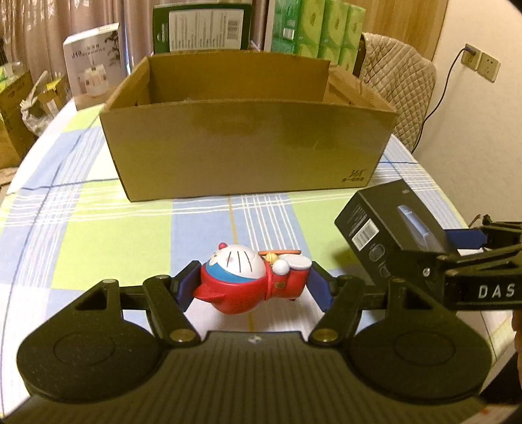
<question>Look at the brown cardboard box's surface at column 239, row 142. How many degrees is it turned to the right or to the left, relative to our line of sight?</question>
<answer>8° to the right</answer>
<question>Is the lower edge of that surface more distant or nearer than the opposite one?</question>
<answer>More distant</answer>
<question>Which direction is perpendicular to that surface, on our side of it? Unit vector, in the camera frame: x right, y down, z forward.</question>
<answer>(0.17, 0.77, -0.61)</answer>
